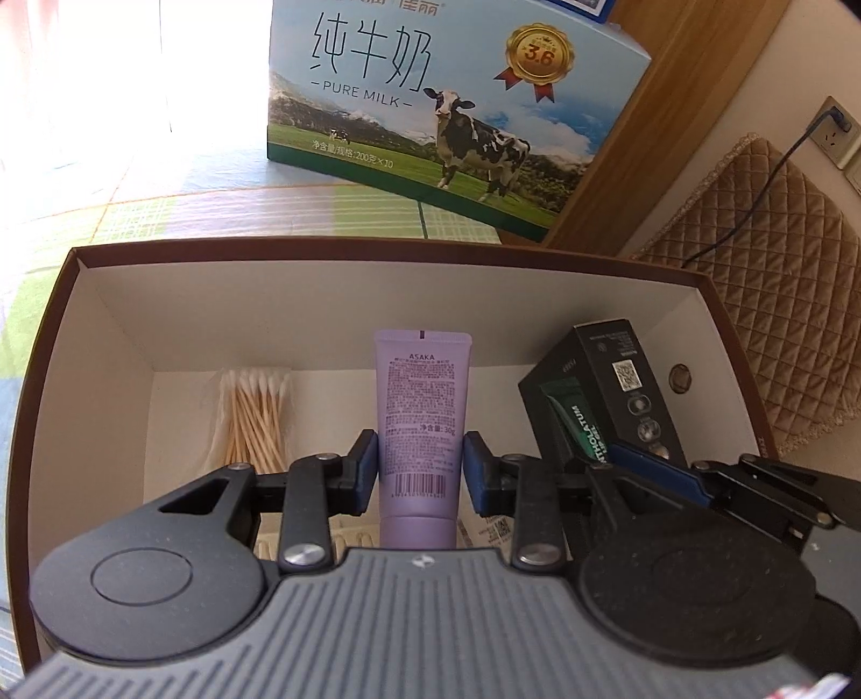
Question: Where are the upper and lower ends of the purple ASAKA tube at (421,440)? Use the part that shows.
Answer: (422,330) and (420,550)

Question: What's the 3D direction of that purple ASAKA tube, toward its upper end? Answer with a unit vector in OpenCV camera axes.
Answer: (0.00, -0.92, 0.40)

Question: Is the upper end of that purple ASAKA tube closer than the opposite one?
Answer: no

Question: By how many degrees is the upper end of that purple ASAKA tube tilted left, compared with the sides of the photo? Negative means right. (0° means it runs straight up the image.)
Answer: -1

